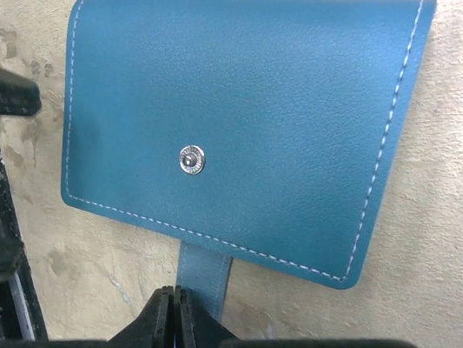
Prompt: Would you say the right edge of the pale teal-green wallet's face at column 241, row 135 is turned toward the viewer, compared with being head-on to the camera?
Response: Yes

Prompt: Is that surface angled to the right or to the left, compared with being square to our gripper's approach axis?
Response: Left

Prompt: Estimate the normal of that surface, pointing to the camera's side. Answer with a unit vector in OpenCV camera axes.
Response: (-0.35, 0.07, -0.94)

